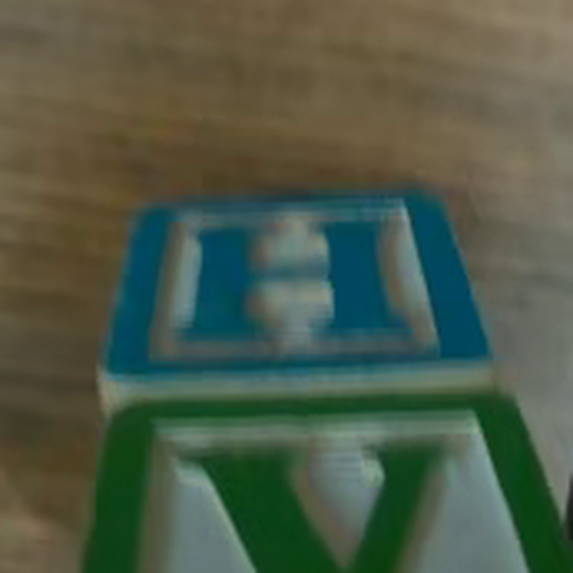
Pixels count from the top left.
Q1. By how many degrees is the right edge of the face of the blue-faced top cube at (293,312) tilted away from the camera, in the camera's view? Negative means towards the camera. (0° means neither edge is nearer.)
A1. -1

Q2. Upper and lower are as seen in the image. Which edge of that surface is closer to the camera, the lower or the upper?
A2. Lower

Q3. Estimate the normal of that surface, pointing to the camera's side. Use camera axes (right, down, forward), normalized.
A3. (-0.02, -0.84, -0.55)

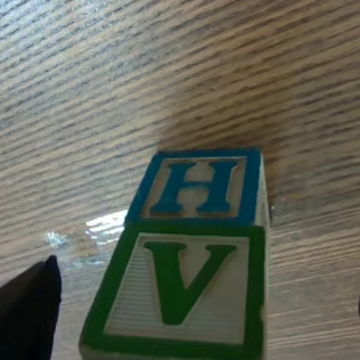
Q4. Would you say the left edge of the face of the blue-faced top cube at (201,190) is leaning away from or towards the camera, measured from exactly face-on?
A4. Away

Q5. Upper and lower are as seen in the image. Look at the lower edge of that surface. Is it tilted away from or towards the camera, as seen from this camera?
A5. Towards

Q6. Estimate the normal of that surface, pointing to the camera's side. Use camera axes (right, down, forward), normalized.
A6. (-0.16, -0.79, -0.59)

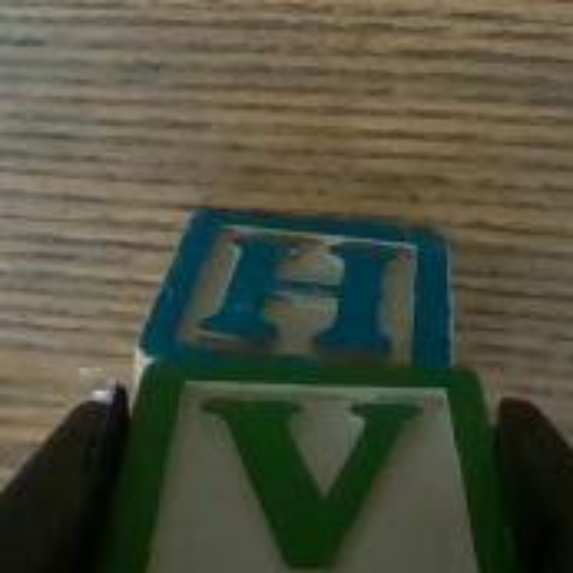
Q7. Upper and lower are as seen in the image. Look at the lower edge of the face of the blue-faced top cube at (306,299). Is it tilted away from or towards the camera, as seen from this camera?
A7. Towards

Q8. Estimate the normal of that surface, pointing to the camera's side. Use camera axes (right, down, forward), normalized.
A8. (0.07, -0.86, -0.51)

